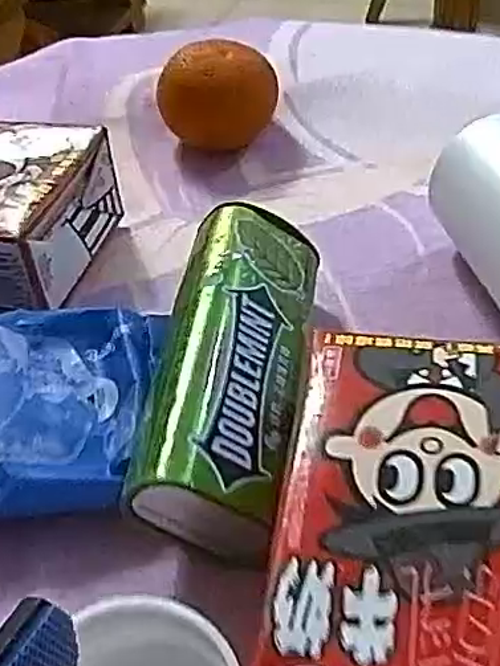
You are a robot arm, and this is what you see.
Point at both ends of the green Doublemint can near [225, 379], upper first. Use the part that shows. [268, 208] and [186, 551]
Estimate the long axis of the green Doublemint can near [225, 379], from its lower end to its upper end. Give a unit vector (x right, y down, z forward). (0.17, -0.75, 0.64)
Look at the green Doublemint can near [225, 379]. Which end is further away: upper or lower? the upper end
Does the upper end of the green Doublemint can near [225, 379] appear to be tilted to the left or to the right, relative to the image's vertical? to the right
